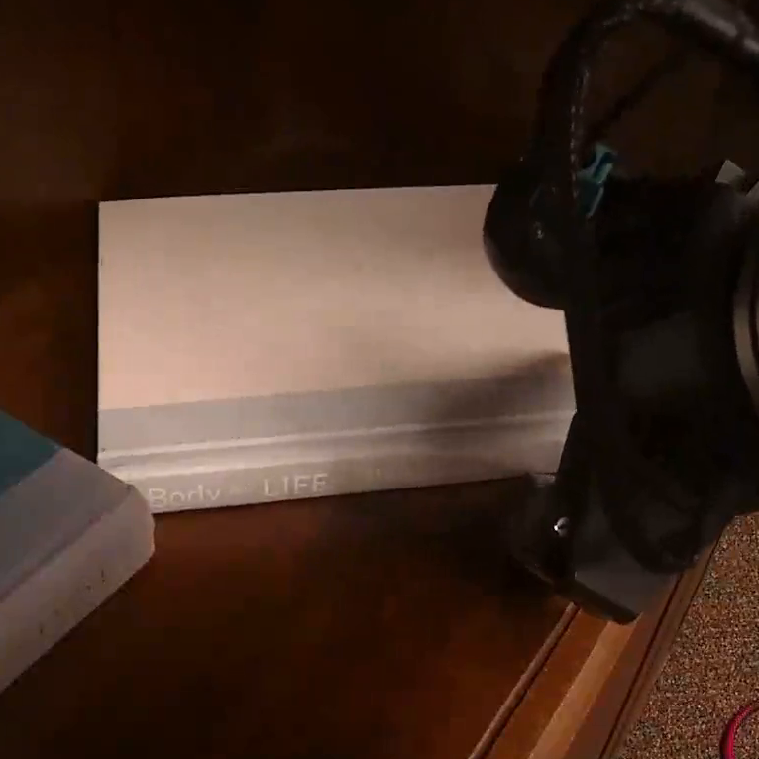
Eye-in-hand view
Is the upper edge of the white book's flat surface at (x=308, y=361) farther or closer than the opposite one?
farther
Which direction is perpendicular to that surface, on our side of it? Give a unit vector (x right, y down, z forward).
(0.06, -0.79, -0.61)
